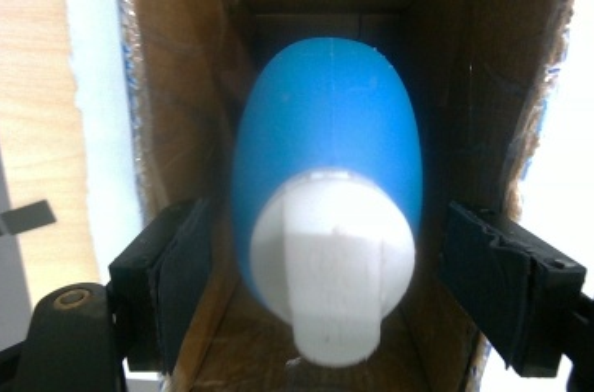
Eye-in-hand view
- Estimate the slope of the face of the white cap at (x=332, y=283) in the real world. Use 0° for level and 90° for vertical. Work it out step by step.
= Normal (right, down, forward): (-0.12, 0.05, -0.99)
Up: (-0.04, 0.27, -0.96)
Result: 13 deg
